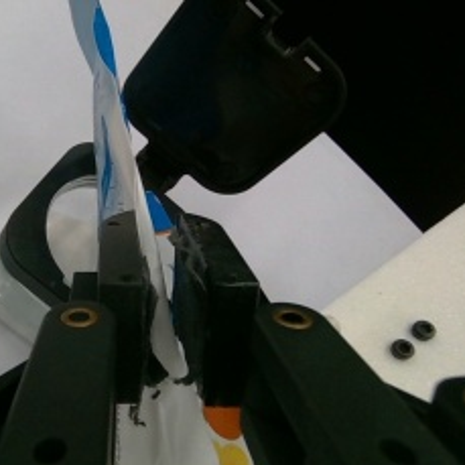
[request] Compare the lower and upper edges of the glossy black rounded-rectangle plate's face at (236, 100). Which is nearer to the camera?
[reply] Upper.
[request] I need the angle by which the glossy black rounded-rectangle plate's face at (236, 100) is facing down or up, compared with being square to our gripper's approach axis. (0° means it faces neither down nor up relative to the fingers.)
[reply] 20° down.
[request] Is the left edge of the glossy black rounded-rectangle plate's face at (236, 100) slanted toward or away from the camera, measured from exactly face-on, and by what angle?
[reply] 8° away.
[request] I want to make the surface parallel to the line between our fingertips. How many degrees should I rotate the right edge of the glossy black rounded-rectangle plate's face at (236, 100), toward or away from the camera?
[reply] Turn it 21° away from the camera.
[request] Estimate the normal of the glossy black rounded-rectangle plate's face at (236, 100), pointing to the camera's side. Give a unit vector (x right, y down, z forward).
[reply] (-0.15, 0.55, -0.82)
